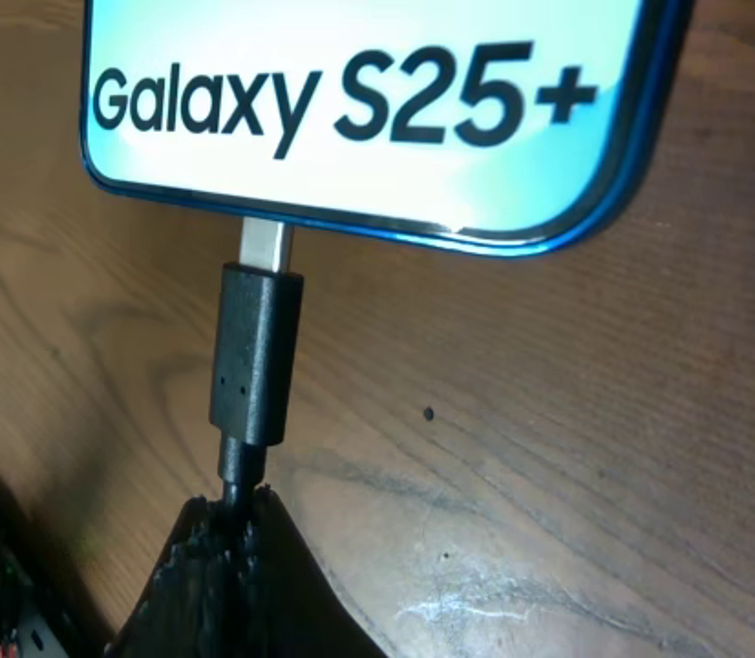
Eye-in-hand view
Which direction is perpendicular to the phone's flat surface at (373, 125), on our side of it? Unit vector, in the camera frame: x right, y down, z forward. (-0.44, 0.12, -0.89)
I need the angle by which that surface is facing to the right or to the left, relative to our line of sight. left by 27 deg
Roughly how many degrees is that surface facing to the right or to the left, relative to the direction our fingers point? left by 42 deg
